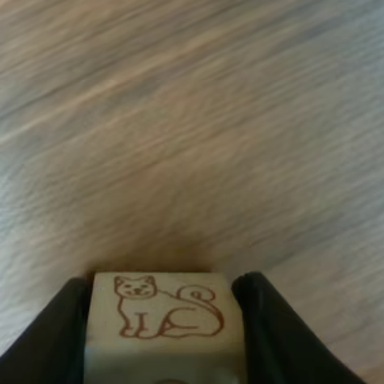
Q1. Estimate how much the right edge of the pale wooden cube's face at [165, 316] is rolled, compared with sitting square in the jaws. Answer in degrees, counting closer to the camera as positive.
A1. -2

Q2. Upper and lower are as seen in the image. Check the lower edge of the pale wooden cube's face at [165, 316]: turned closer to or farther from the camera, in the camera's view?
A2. Closer

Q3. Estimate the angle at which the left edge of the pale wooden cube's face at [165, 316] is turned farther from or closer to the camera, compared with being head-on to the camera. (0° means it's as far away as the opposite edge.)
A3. 4 deg closer

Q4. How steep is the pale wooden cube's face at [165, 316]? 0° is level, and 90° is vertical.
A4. 85 deg

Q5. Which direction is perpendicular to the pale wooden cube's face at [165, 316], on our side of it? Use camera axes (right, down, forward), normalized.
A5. (0.06, -0.95, -0.32)

